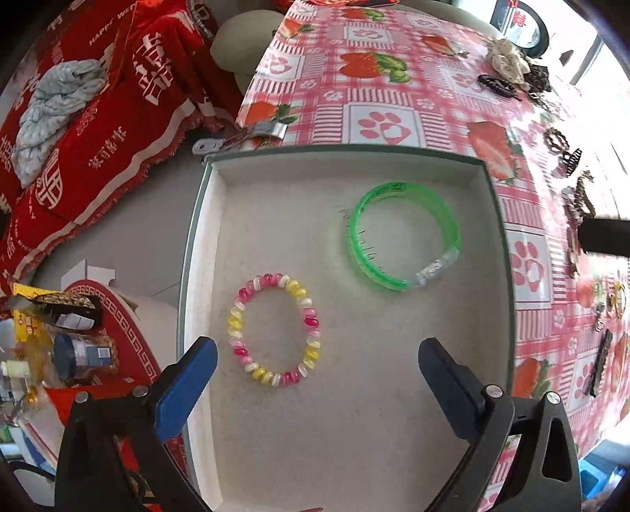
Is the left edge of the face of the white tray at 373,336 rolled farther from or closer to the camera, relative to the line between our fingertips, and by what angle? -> farther by 6°
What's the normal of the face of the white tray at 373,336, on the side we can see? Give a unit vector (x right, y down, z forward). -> [-0.10, -0.25, -0.96]
